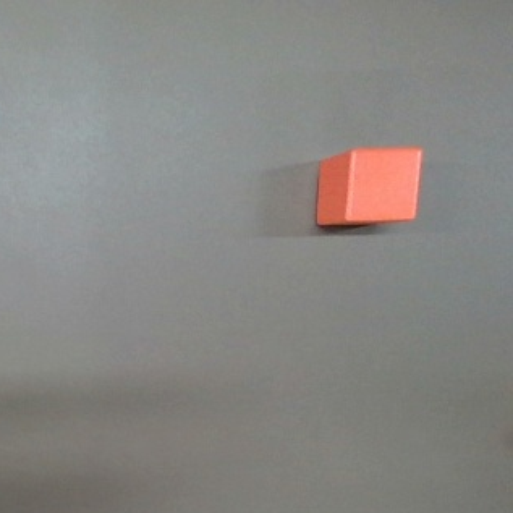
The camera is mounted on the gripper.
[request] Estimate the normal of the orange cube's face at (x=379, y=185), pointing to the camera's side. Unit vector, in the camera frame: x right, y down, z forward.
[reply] [0.33, 0.01, -0.94]
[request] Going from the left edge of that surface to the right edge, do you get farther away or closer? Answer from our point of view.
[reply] Farther away
